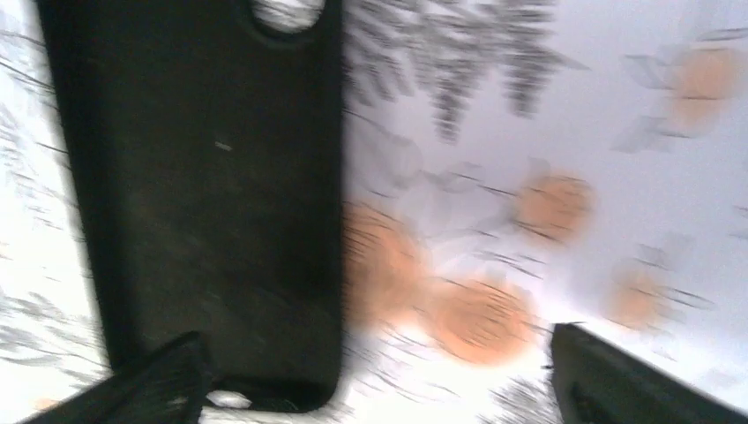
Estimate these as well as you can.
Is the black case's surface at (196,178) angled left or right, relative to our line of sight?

Left.

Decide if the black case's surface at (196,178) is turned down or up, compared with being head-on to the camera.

Down.

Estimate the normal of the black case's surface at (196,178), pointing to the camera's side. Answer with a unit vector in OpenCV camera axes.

x=-0.15, y=0.28, z=-0.95

